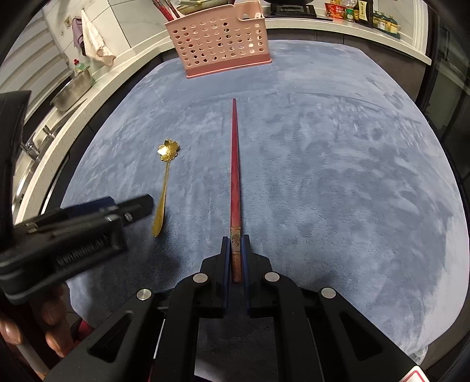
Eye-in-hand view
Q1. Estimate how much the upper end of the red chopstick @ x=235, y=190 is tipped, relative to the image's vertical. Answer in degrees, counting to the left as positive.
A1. 0

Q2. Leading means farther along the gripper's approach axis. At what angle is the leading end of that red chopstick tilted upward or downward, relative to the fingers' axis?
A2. 42 degrees upward.

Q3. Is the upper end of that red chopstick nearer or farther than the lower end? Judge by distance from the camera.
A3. Farther.

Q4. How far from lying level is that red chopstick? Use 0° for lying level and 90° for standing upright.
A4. 5 degrees.

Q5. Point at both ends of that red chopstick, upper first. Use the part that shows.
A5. x=234, y=98 and x=235, y=282

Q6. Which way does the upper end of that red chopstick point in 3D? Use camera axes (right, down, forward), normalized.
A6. (-0.01, -0.82, 0.58)

